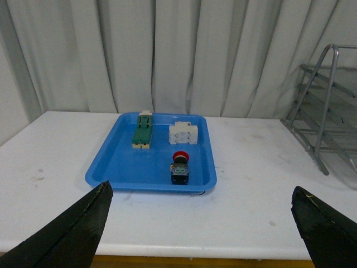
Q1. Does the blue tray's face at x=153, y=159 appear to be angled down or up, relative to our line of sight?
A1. up

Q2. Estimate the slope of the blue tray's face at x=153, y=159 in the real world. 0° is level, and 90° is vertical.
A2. 0°

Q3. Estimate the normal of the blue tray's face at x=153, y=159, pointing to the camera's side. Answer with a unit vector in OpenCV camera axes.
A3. [0.02, -0.86, -0.52]

